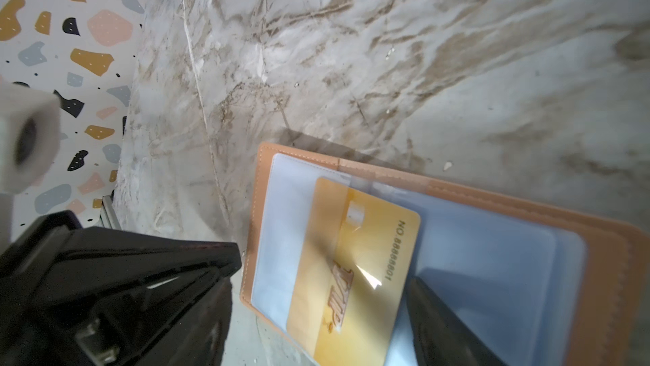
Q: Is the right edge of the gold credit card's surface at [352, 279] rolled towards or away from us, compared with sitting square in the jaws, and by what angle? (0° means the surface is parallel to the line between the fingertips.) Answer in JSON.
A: {"direction": "towards", "degrees": 37}
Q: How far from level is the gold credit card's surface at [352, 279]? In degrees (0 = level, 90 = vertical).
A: 0°
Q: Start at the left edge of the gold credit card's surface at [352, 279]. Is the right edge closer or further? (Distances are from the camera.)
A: Closer
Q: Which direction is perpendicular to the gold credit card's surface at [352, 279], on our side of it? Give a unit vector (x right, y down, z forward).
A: x=-0.59, y=0.00, z=-0.81
